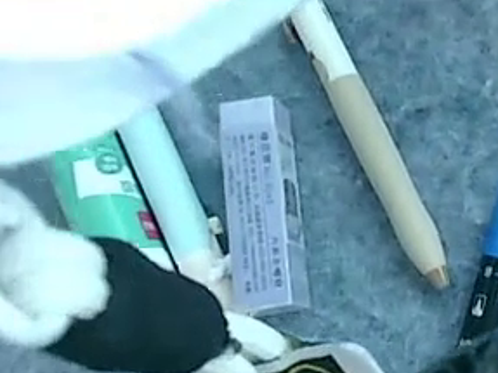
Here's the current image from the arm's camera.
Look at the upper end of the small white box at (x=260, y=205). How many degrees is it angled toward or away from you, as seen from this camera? away by 13°
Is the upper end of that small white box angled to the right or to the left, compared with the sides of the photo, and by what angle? left by 4°
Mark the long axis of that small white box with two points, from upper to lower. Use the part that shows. (x=253, y=96) and (x=268, y=314)
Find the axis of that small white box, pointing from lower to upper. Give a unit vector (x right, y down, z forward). (-0.05, -0.97, 0.24)
